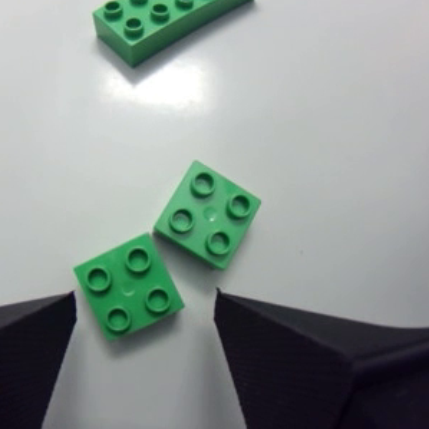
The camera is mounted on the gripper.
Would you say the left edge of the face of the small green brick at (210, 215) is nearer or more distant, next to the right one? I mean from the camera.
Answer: nearer
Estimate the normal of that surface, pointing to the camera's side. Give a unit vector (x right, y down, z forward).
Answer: x=0.20, y=-0.13, z=-0.97
